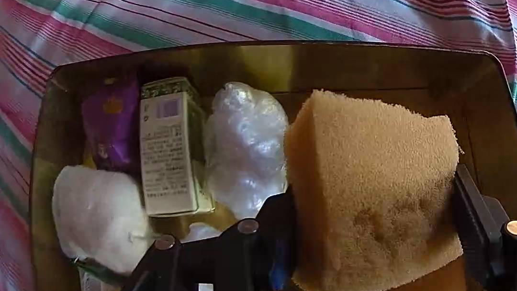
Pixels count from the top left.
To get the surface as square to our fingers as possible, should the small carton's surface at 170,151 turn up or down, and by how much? turn it down by 36 degrees
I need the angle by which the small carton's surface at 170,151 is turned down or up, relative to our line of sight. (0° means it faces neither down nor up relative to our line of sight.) up by 10 degrees
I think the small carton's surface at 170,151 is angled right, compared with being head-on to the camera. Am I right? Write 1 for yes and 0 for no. 0
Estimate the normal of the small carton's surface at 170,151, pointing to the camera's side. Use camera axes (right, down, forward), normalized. (-0.15, -0.17, -0.97)
